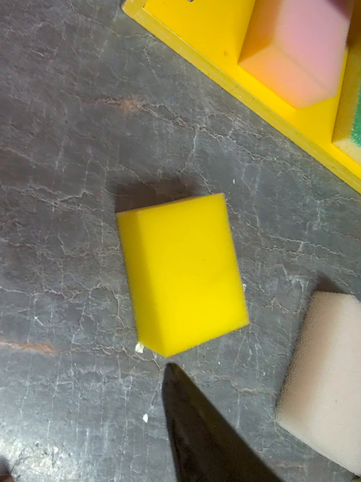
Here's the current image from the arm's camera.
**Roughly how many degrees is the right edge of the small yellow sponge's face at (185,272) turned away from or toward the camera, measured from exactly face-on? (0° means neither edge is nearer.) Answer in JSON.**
{"direction": "away", "degrees": 40}

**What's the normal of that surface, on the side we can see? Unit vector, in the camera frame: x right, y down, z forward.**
(0.63, -0.01, -0.78)

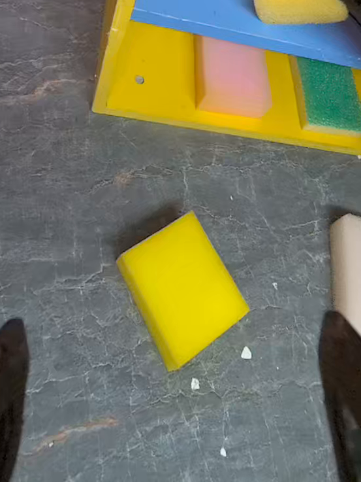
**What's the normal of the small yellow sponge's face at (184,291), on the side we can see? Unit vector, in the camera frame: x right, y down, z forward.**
(0.27, -0.26, -0.93)

